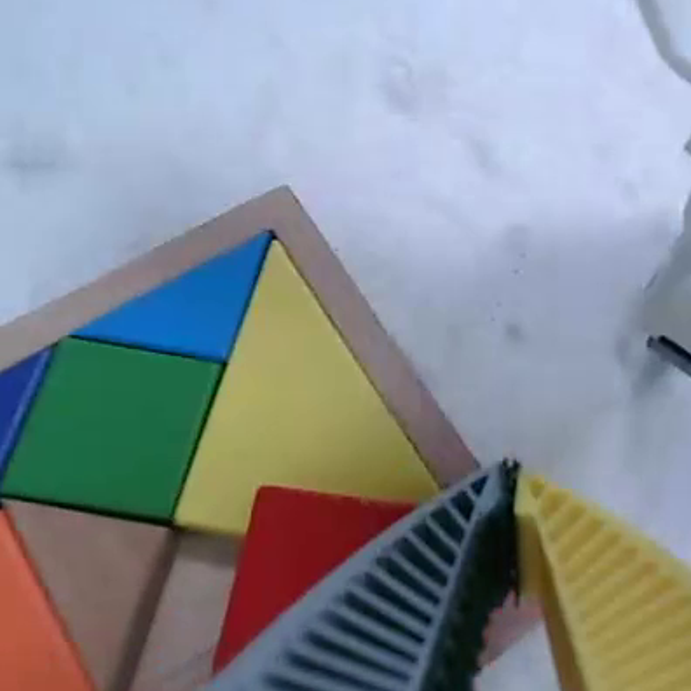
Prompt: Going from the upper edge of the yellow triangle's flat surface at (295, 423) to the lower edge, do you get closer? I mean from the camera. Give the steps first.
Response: Normal (right, down, forward): [-0.09, -0.37, -0.92]
Result: Yep.

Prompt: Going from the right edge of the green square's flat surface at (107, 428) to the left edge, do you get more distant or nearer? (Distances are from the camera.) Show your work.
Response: Normal (right, down, forward): [-0.15, -0.37, -0.92]
Result: More distant.

